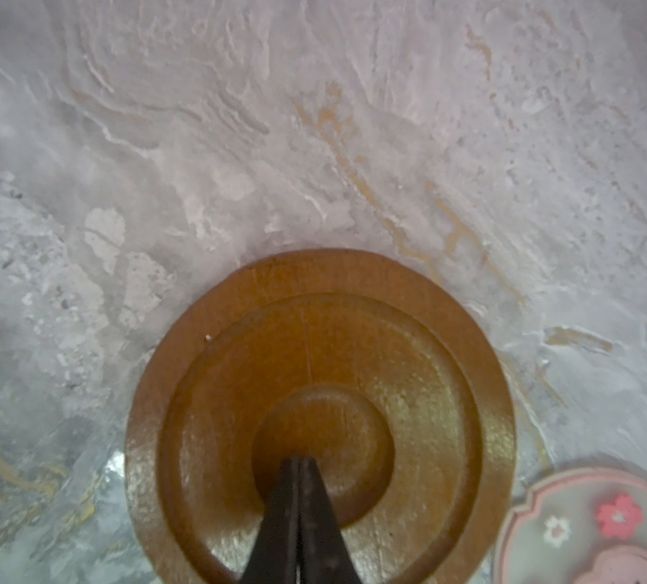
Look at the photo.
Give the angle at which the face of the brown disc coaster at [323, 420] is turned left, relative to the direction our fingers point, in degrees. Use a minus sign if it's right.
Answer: -5
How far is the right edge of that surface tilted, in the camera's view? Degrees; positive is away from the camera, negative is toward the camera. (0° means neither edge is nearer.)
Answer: 9
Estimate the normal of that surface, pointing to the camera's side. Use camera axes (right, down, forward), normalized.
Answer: [0.15, 0.04, -0.99]
